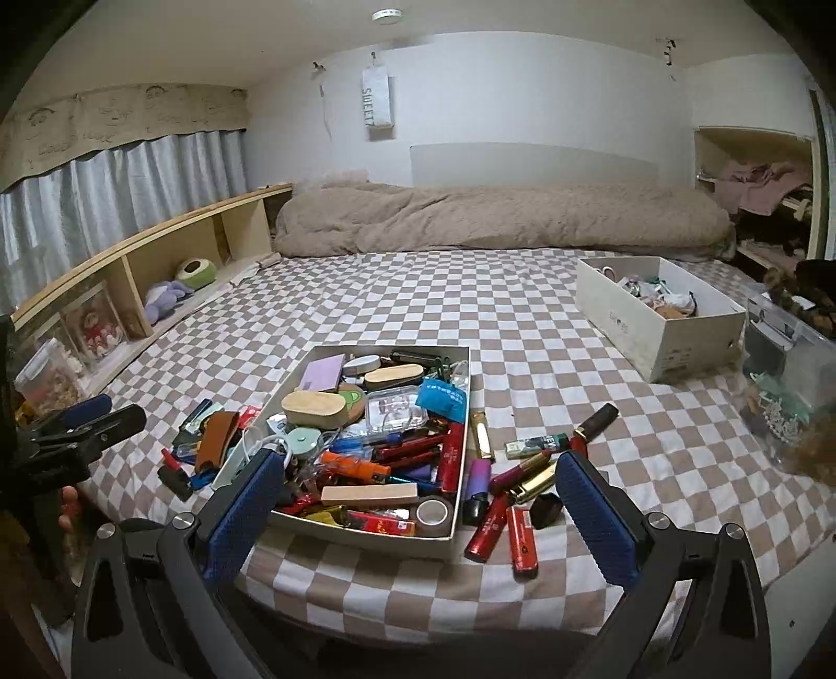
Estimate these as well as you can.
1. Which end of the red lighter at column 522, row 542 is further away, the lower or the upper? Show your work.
Ends: lower column 527, row 578; upper column 517, row 505
Axis, upper to lower (right, down, forward): [-0.06, 0.49, -0.87]
Result: The upper end.
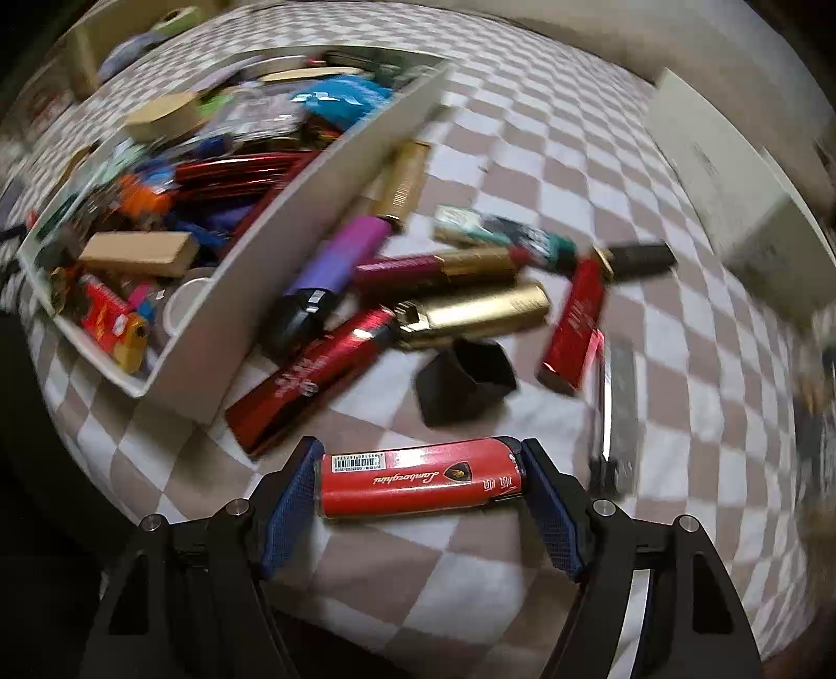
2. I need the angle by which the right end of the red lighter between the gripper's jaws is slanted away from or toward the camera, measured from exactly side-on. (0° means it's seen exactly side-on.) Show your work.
Ends: right column 522, row 463; left column 313, row 490
Axis, left to right (right, down, forward): [0.99, -0.10, 0.10]
Result: Away from the camera by 3°.
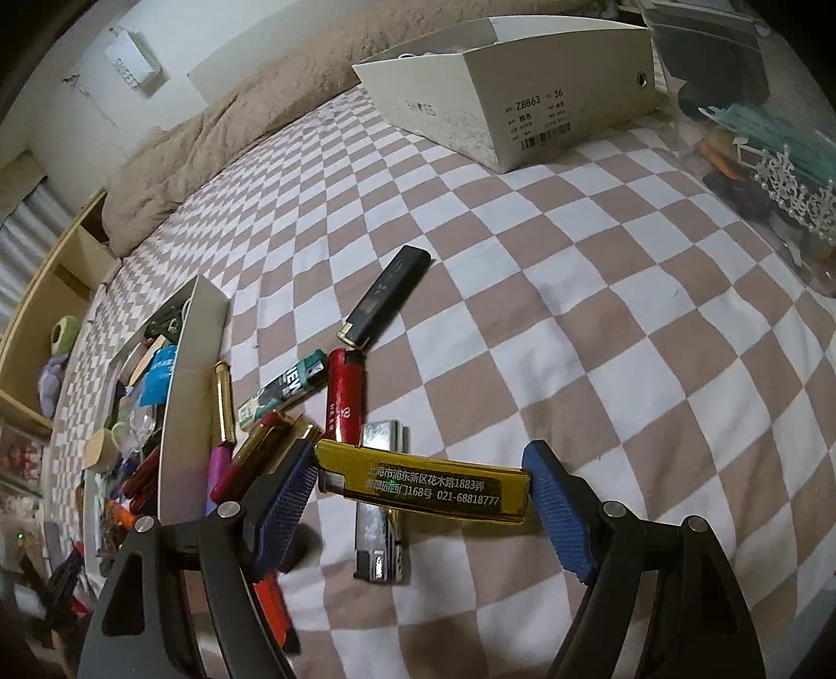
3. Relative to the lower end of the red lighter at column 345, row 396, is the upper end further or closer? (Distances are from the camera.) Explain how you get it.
Ends: upper column 347, row 348; lower column 344, row 444
Axis, lower to upper (right, down, forward): [-0.08, -0.81, 0.59]
Result: Further.
